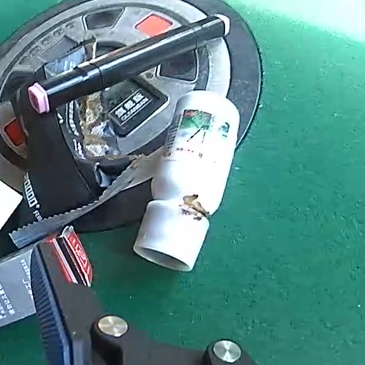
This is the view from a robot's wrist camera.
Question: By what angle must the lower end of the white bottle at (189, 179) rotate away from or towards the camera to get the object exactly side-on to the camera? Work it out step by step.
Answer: Ends: lower (162, 266); upper (210, 91)
Axis, upper to lower (right, down, forward): [-0.27, 0.90, -0.34]
Result: Turn it 22° away from the camera

